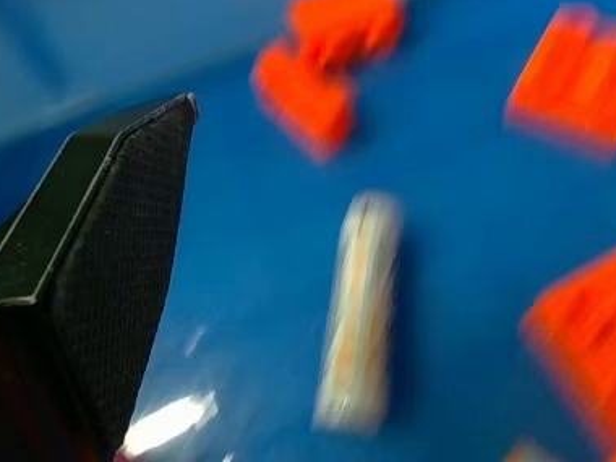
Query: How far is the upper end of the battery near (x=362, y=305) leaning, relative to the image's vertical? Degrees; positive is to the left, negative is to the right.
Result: -5
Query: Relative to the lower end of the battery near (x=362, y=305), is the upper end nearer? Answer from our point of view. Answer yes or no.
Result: no
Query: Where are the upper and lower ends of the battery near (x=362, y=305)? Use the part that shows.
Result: (x=371, y=191) and (x=352, y=432)
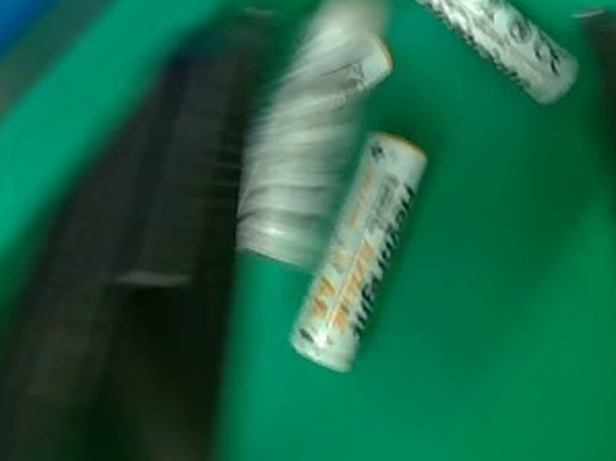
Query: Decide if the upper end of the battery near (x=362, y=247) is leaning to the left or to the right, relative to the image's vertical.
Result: right
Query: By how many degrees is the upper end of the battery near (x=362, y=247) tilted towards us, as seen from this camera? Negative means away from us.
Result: 1
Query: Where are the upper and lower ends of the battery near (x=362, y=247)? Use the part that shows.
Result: (x=405, y=140) and (x=316, y=362)
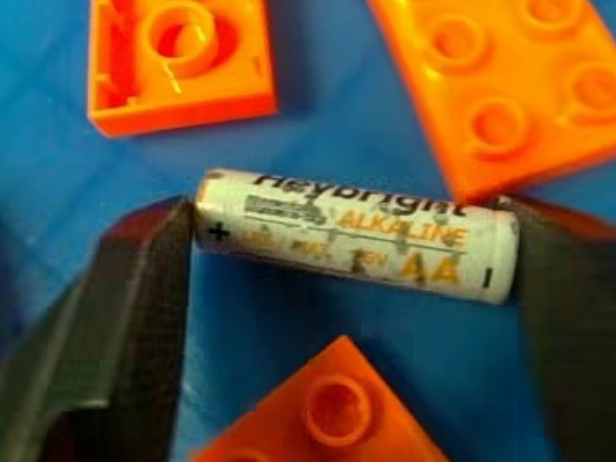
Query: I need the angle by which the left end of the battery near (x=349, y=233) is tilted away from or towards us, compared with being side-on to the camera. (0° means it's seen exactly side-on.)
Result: 3 degrees away
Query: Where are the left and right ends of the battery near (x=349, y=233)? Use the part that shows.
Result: (x=195, y=205) and (x=515, y=262)
